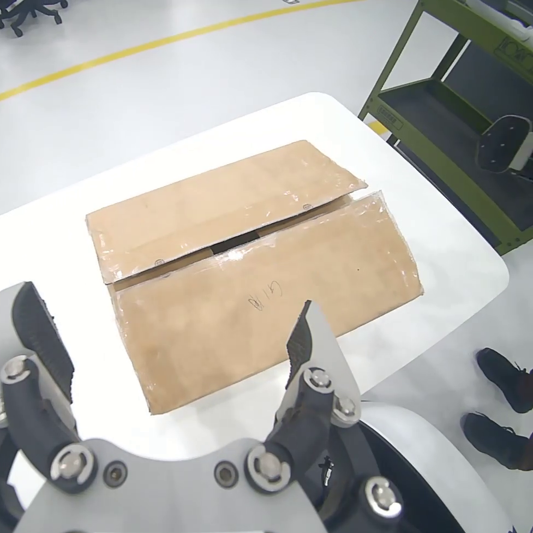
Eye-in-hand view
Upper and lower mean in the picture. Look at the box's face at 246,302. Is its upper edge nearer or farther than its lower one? Farther
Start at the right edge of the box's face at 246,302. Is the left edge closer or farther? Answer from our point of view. Closer
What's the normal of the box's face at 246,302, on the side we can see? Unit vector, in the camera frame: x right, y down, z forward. x=0.32, y=-0.30, z=-0.90
